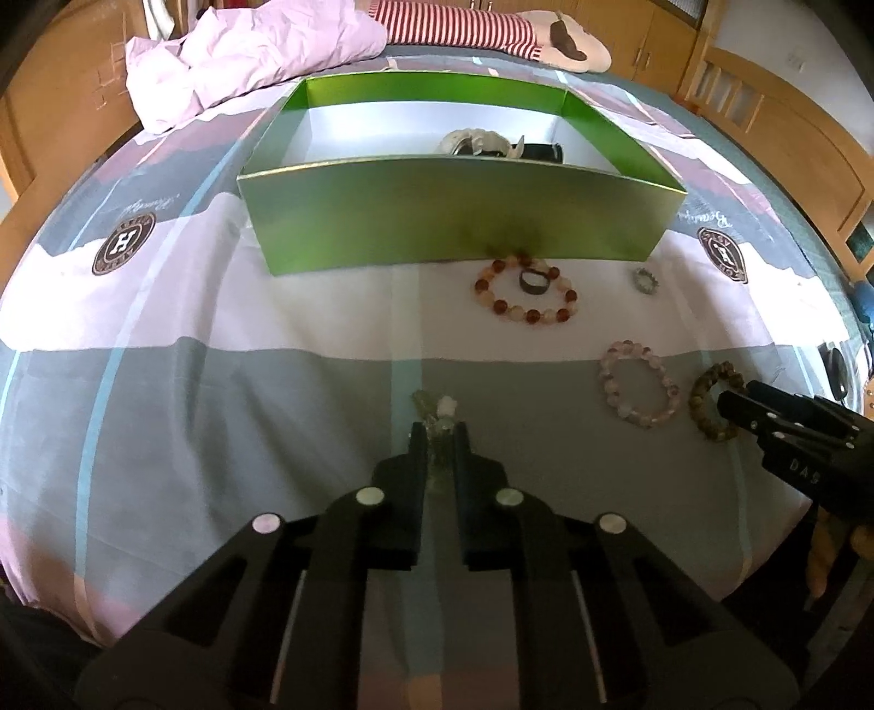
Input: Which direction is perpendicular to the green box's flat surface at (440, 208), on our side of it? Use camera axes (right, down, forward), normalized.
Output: x=0.15, y=0.87, z=-0.47
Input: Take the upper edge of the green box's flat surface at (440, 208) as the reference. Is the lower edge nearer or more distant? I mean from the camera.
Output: More distant
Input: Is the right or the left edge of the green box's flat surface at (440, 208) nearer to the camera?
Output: Left
